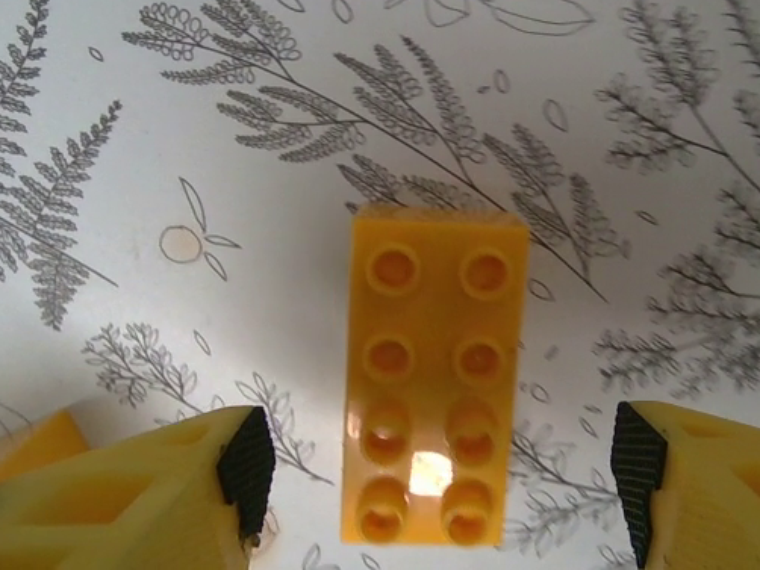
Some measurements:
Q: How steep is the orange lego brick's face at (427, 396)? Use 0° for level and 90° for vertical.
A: 1°
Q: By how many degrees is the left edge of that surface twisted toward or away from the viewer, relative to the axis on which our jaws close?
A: 1° toward
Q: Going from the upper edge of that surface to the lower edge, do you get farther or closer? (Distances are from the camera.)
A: farther
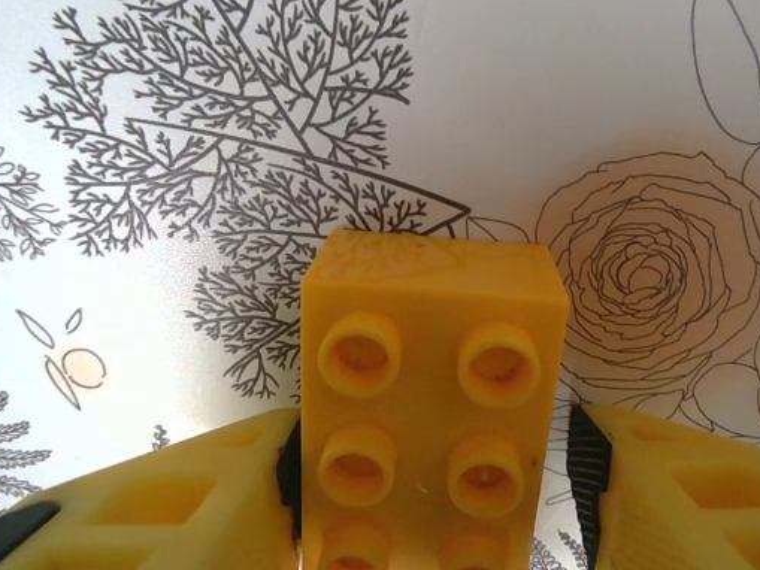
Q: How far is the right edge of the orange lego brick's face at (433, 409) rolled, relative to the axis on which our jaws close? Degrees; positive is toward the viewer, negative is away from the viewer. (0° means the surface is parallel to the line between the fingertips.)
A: 1
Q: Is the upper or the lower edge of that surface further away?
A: lower
